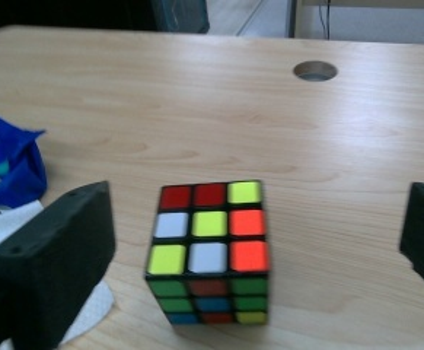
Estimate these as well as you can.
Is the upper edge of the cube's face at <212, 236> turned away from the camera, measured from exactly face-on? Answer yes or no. Yes
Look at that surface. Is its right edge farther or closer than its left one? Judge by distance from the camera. Closer
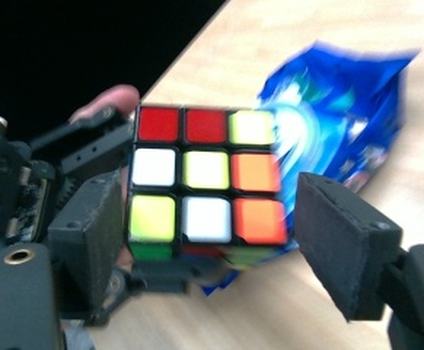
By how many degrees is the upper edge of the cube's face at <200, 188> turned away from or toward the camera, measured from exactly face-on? 21° away from the camera
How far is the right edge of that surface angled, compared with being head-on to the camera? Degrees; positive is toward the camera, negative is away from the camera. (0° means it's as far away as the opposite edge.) -2
